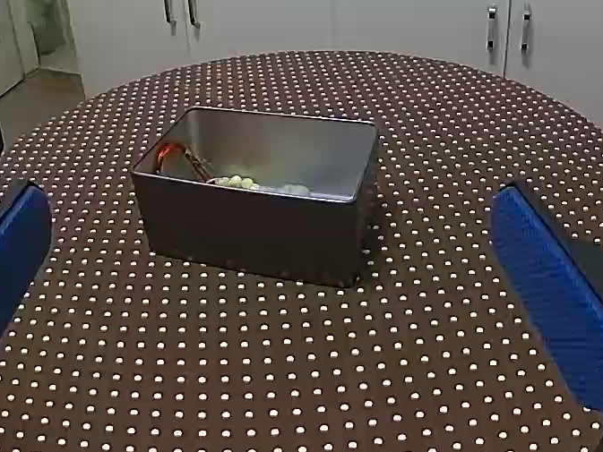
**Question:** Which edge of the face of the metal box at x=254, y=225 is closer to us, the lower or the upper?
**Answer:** the upper edge

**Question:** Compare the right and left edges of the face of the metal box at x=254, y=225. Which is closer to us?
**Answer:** the right edge

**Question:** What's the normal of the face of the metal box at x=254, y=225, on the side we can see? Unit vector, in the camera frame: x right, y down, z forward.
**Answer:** x=-0.25, y=0.62, z=-0.74

